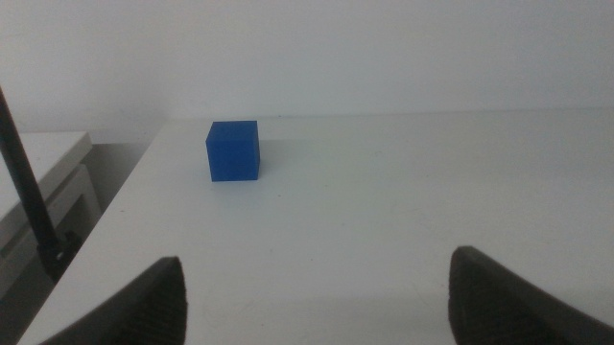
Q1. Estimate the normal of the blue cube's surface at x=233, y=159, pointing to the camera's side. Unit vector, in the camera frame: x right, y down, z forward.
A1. x=0.05, y=0.58, z=-0.81

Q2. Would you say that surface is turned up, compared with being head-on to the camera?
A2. nope

